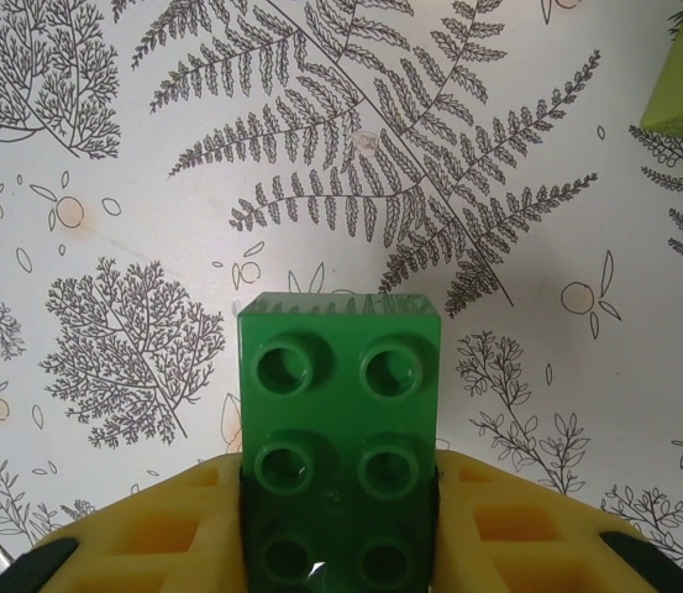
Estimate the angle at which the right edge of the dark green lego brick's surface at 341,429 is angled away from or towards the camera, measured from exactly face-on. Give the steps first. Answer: Normal (right, down, forward): [-0.02, 0.11, -0.99]
Result: towards by 1 degree
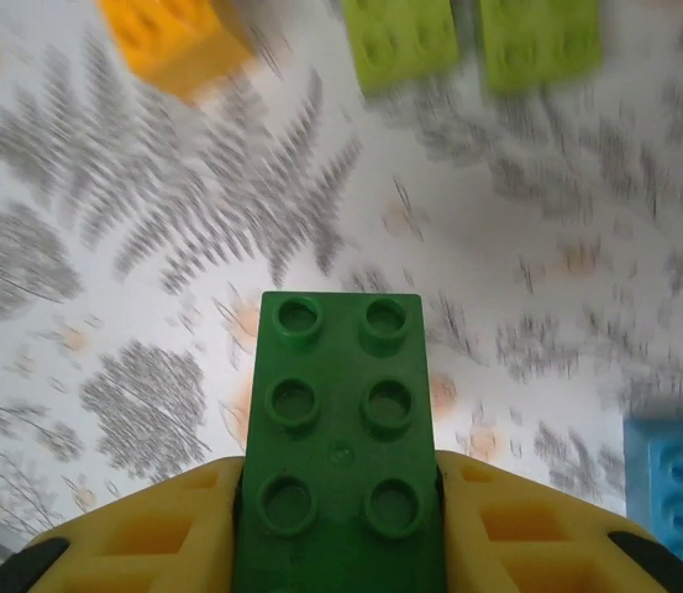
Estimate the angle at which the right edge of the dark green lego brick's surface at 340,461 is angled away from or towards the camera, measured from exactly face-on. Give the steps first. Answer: Normal (right, down, forward): [0.00, -0.45, -0.89]
Result: 0 degrees
